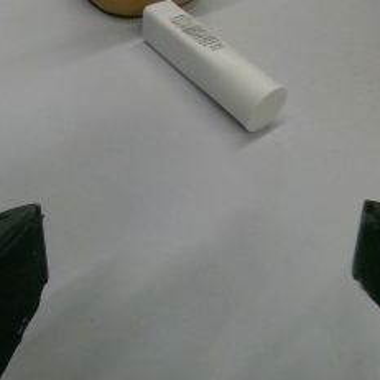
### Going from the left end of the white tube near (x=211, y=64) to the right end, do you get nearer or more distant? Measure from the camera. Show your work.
Ends: right (x=275, y=116); left (x=144, y=11)
Axis, left to right (right, down, forward): (0.63, 0.68, -0.39)
Result: nearer

